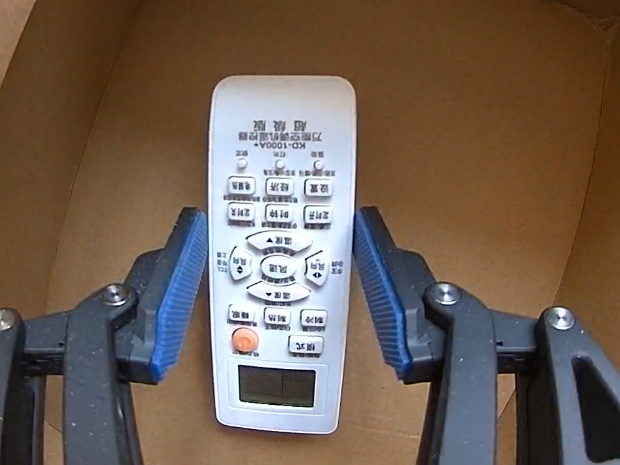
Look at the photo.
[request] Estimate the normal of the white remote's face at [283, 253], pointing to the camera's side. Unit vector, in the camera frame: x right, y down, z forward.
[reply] [-0.01, 0.23, -0.97]
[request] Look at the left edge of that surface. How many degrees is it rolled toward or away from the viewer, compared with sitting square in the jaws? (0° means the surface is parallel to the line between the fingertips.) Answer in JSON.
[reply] {"direction": "away", "degrees": 5}
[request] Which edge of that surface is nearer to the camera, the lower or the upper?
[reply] upper
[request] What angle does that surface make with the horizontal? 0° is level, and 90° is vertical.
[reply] 5°
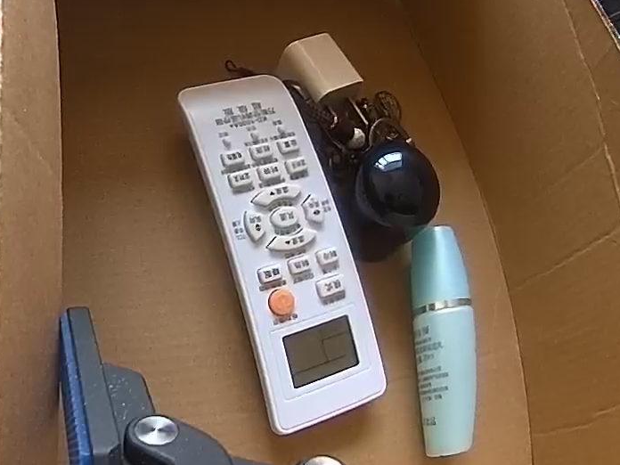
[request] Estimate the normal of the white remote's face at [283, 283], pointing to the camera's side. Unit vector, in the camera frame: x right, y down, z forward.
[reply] [0.41, -0.27, -0.87]
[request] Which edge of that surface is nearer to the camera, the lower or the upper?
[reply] lower
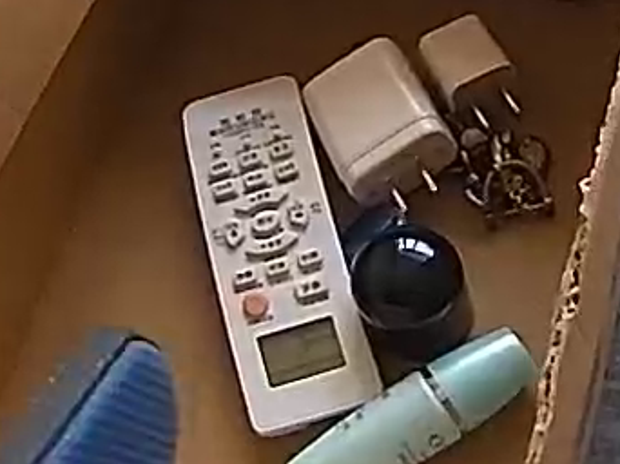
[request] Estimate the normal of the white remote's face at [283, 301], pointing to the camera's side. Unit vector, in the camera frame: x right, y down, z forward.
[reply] [-0.21, -0.37, -0.90]
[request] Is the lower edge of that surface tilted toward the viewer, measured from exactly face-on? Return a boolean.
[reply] true
